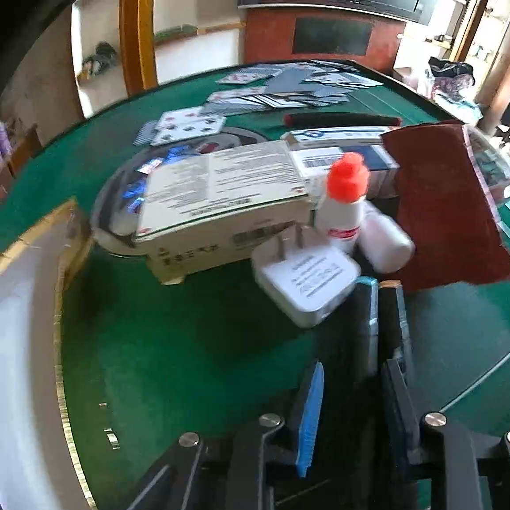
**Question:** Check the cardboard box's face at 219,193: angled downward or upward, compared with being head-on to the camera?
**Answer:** up

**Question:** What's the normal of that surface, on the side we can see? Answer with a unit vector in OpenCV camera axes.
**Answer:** (-0.10, -0.61, -0.78)

